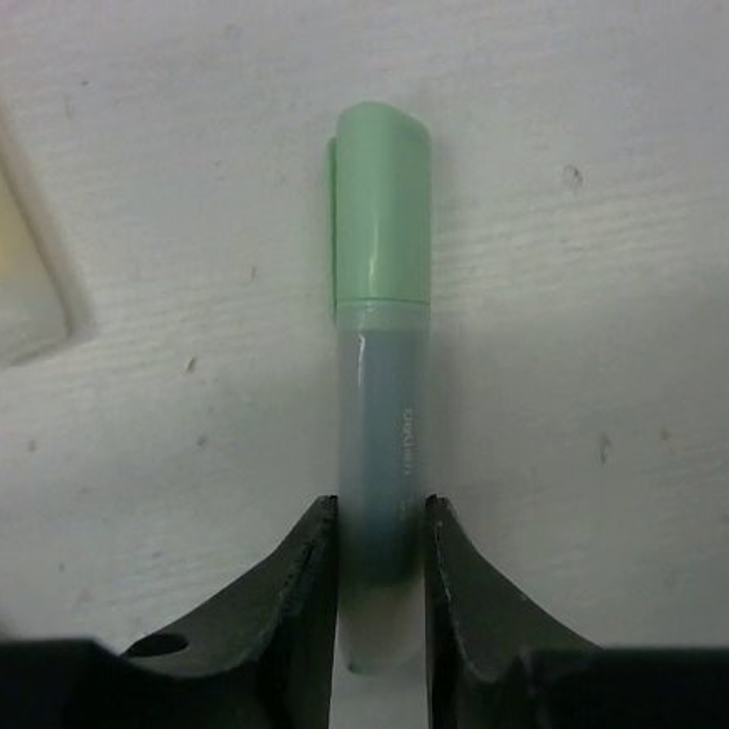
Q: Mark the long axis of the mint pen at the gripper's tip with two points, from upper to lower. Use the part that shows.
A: (383, 104) and (377, 671)
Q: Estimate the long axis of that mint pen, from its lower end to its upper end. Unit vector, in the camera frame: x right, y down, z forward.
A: (0.01, -1.00, 0.03)
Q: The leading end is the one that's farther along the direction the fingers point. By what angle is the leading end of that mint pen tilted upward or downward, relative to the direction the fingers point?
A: up by 43°
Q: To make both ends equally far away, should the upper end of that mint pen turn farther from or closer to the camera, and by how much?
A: 0°
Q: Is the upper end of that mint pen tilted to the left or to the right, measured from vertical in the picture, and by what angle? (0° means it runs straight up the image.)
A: right by 1°
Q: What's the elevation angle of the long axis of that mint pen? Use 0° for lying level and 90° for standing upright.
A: 3°
